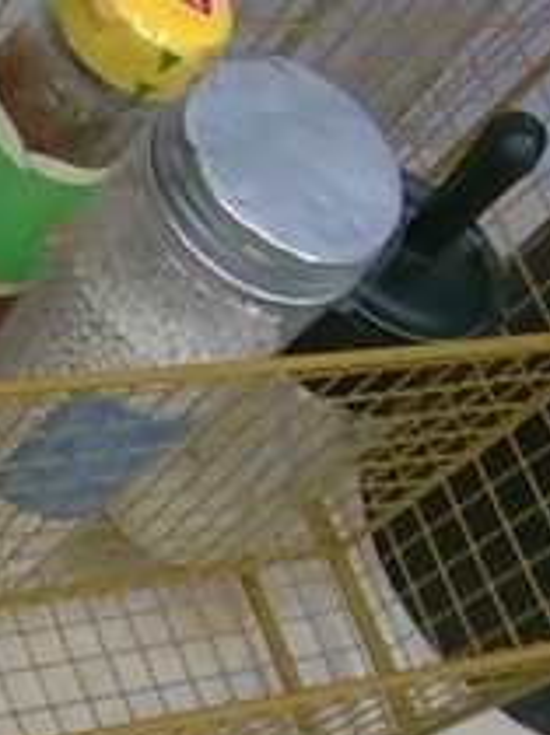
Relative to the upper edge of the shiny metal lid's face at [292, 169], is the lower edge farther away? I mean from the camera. No
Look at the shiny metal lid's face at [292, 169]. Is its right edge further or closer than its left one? Further
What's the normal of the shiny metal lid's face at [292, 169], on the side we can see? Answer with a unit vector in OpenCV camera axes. [0.58, -0.50, -0.64]
